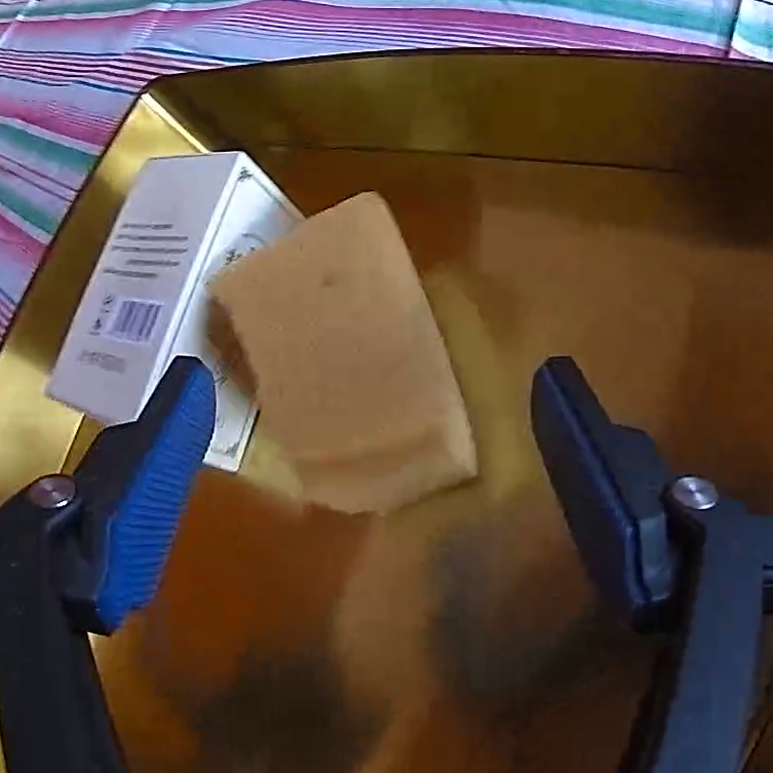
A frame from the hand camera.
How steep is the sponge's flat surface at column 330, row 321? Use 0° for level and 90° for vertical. 16°
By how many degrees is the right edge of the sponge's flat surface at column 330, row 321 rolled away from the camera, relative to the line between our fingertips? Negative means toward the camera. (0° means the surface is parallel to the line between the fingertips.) -14
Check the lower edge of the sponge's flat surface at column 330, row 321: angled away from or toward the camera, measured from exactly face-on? Toward
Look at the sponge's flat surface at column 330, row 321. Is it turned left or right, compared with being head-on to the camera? Left
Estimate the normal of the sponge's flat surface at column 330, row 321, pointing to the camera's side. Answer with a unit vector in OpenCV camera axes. (-0.21, -0.44, -0.87)
